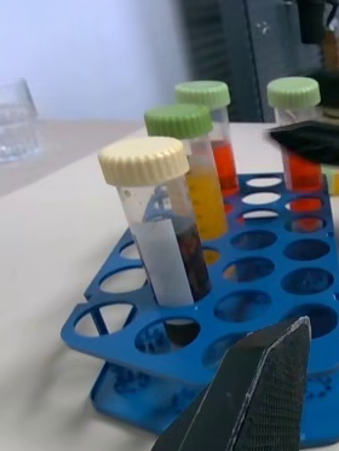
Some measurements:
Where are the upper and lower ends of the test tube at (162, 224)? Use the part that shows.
(133, 139) and (189, 304)
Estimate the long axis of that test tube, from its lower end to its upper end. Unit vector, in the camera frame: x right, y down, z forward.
[-0.25, -0.88, -0.41]
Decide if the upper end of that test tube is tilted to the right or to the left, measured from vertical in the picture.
left
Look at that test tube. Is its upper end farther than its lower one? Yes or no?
no
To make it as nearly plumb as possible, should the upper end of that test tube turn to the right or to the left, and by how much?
turn it 2° right
